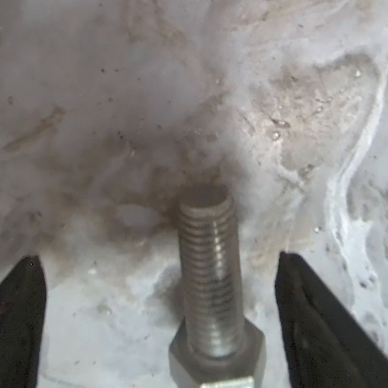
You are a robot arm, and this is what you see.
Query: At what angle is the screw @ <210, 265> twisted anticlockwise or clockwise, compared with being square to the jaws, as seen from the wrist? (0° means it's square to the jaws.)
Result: anticlockwise by 6°
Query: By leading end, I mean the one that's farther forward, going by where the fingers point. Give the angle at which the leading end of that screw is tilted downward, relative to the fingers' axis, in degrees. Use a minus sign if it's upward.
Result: -72
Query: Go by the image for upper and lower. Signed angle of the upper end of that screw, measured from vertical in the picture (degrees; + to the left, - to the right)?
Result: 4
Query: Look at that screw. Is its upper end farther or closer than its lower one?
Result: closer
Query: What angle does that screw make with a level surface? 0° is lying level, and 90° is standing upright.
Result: 7°
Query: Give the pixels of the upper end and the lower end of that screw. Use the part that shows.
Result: <204, 185> and <217, 358>
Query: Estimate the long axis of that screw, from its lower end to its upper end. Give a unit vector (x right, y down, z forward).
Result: (-0.07, -0.89, -0.45)
